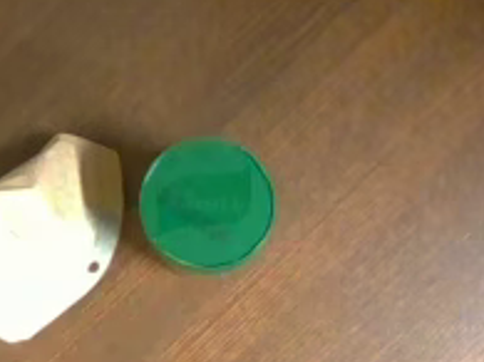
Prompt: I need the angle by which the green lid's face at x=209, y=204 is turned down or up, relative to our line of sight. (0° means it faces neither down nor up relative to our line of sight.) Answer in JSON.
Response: {"direction": "up", "degrees": 9}

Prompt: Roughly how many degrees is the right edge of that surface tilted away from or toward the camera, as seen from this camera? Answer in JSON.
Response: {"direction": "away", "degrees": 1}

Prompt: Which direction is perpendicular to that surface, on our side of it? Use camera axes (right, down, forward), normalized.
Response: [0.05, -0.18, -0.98]

